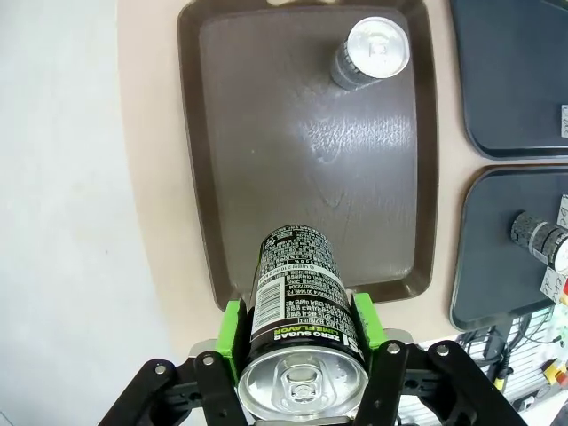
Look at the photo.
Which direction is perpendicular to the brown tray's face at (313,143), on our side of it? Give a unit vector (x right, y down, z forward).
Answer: [0.01, 0.29, -0.96]
